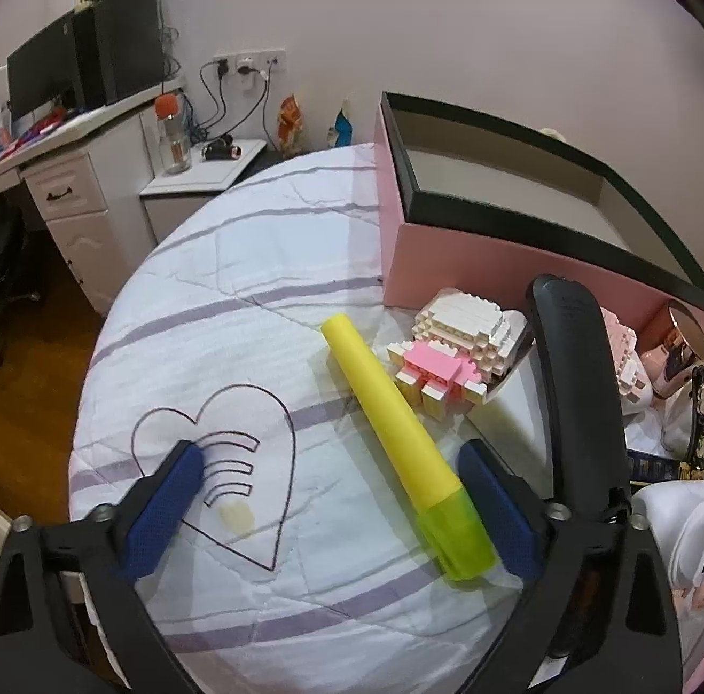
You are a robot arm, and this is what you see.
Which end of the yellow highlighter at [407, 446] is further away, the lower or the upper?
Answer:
Upper.
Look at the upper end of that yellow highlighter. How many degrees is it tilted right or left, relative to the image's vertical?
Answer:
Left by 31°.
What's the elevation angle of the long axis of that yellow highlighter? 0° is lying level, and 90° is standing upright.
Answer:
2°.
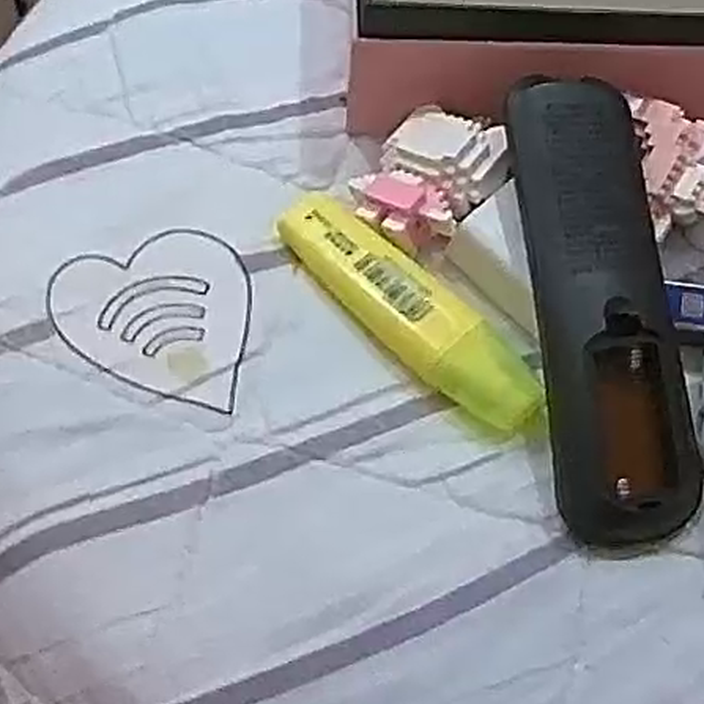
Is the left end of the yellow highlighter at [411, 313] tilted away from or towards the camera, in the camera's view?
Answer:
Away.
